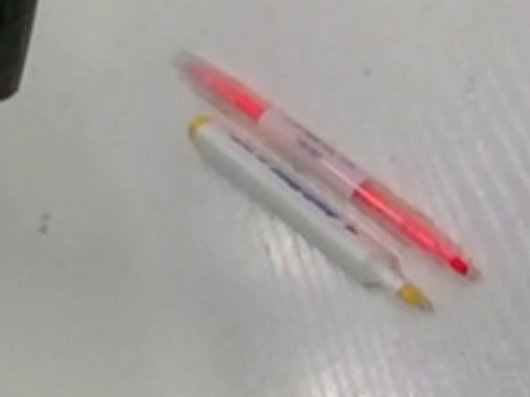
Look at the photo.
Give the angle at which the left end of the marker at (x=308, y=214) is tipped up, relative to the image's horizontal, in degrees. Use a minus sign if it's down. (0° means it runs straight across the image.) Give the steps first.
Ends: left (x=191, y=122); right (x=429, y=311)
Result: 38
